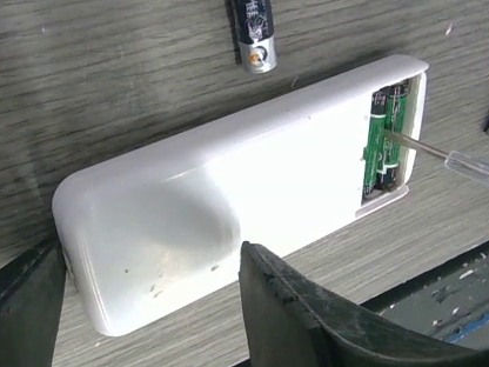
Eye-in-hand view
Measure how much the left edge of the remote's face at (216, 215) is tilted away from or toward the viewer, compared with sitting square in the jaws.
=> 27 deg toward the viewer.
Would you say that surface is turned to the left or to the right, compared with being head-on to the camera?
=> To the right.
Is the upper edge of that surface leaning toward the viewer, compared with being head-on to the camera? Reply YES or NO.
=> YES
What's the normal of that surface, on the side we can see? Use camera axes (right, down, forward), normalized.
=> x=0.58, y=0.41, z=-0.71
